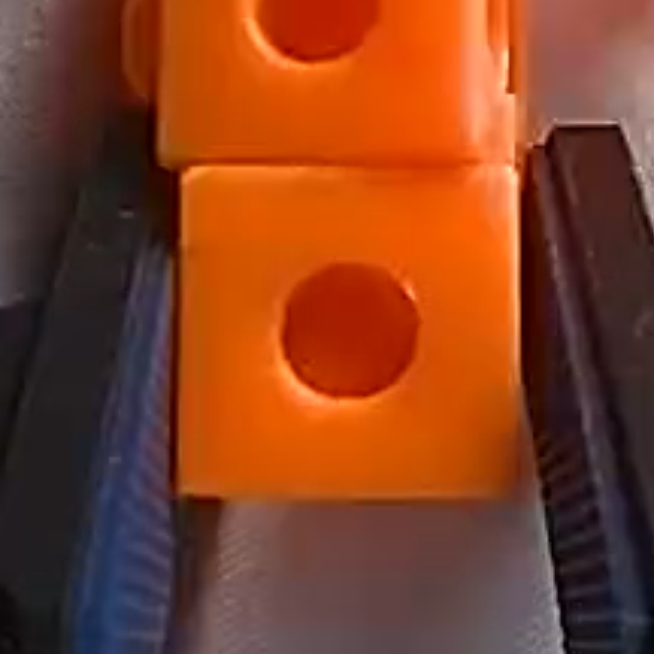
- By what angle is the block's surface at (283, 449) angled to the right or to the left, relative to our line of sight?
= Right by 1 degree
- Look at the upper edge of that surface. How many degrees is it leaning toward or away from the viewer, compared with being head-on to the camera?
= Toward by 11 degrees
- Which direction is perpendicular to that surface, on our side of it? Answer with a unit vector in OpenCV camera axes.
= (0.04, 0.13, -0.99)
